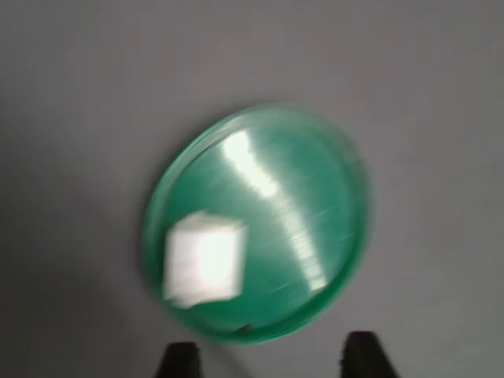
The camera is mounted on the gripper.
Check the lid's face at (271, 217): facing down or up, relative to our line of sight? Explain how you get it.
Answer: Normal (right, down, forward): (0.32, 0.16, -0.93)
Result: down
